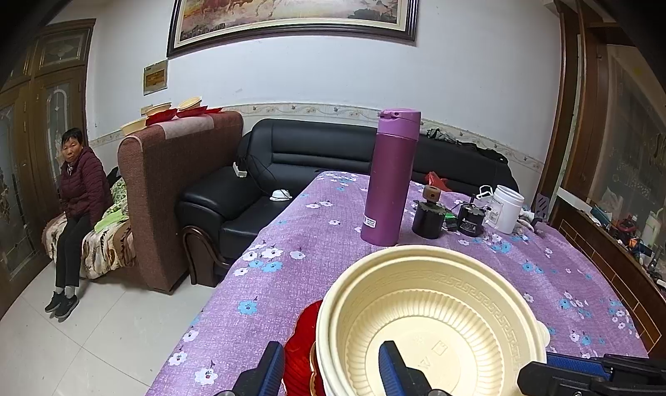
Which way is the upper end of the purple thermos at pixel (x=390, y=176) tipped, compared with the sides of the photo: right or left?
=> Right
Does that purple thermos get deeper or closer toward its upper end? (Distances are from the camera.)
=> Closer
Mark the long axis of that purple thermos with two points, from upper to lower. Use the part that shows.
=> (x=401, y=107) and (x=377, y=245)
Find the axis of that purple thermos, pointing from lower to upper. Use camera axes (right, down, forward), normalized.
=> (0.10, -0.96, -0.27)
